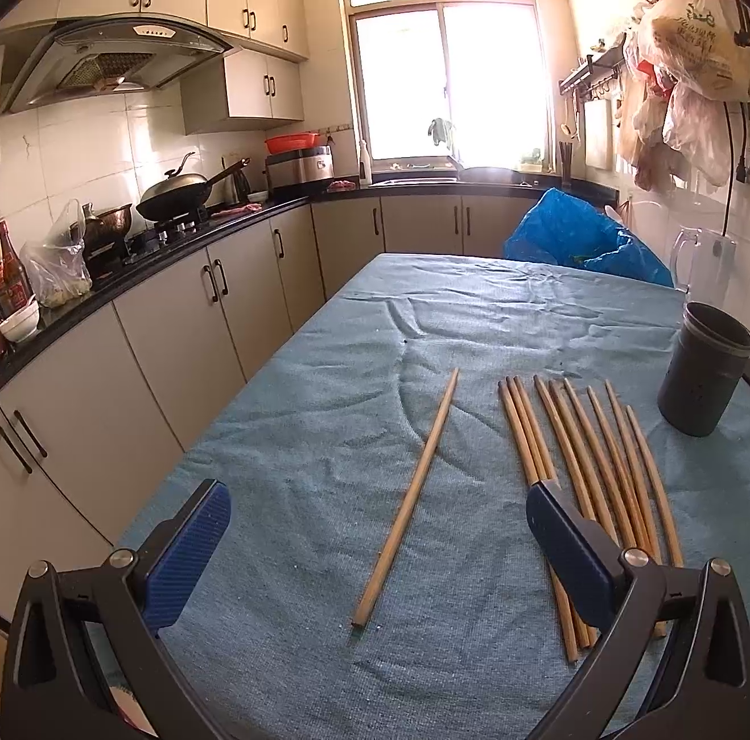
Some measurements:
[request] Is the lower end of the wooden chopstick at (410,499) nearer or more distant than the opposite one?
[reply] Nearer.
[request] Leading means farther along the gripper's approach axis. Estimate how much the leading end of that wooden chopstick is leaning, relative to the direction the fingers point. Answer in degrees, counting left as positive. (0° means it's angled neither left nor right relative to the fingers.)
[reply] -23
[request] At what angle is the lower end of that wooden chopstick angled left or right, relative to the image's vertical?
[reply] Left by 21°.
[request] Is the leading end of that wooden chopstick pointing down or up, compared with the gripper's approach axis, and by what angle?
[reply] Up by 22°.
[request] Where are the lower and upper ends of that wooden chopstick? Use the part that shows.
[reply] (356,626) and (457,368)
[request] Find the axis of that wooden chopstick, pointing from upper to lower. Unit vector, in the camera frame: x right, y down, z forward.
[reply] (-0.36, 0.54, -0.76)
